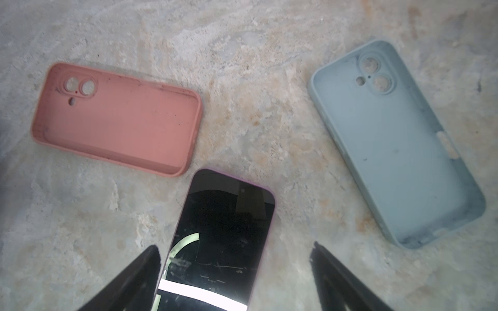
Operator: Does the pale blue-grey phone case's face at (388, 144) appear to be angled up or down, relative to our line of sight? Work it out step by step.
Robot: Normal (right, down, forward): [-0.01, -0.10, -0.99]
Result: up
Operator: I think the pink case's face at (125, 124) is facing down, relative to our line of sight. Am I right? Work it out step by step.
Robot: Normal (right, down, forward): [0.00, -0.11, -0.99]
Result: no
